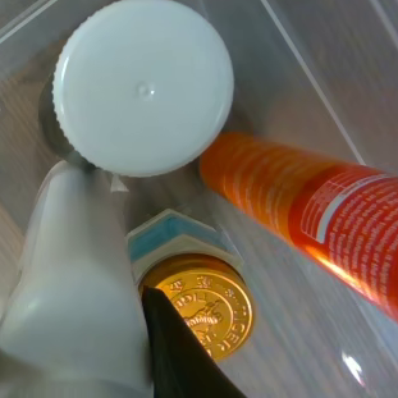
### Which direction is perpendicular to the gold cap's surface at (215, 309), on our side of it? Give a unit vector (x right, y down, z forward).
x=0.28, y=0.33, z=-0.90

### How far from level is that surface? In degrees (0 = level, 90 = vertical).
3 degrees

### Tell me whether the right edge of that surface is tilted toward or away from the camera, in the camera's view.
Away

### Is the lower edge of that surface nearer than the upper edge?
No

